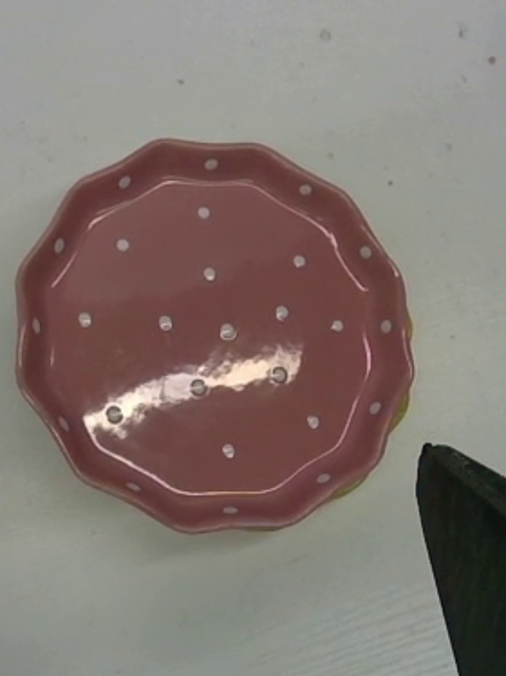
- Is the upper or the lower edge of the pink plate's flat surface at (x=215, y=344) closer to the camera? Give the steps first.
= Normal (right, down, forward): (0.22, -0.23, -0.95)
Result: lower
